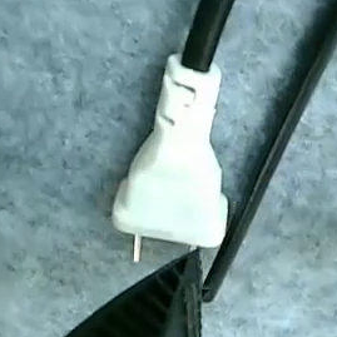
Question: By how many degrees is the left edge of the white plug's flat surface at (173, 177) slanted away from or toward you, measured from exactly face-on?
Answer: 10 degrees away

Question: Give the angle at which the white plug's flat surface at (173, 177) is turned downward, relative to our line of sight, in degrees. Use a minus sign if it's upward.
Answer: 39

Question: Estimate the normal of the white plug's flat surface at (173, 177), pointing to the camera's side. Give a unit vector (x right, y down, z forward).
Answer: [-0.14, 0.61, -0.78]

